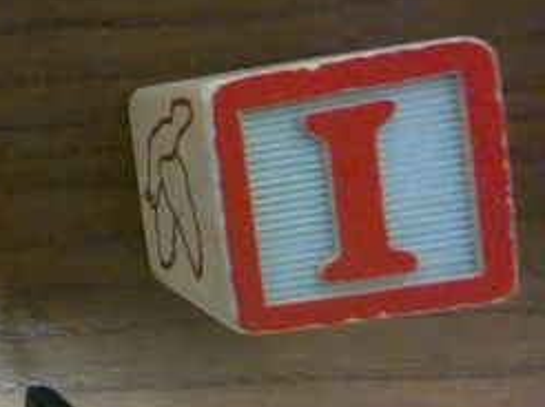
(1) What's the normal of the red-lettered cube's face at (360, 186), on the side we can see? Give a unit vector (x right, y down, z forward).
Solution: [0.42, 0.08, -0.90]
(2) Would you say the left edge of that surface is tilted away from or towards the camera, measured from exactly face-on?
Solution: towards
